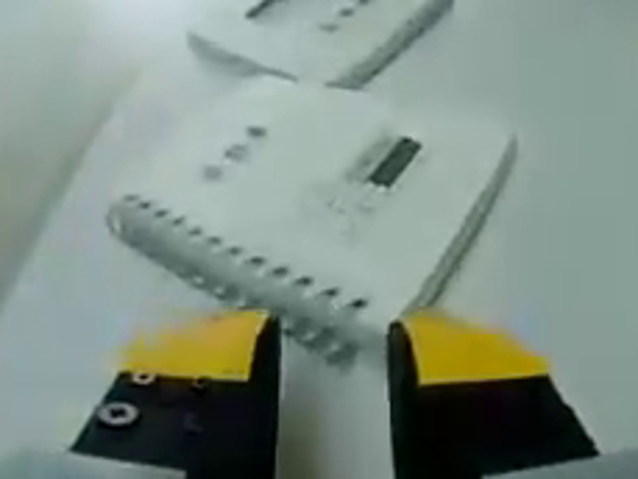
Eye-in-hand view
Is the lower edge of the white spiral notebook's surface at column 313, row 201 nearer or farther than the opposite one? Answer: nearer
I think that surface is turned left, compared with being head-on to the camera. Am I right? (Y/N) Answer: Y
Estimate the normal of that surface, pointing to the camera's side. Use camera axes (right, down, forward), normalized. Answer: x=-0.27, y=-0.62, z=-0.74
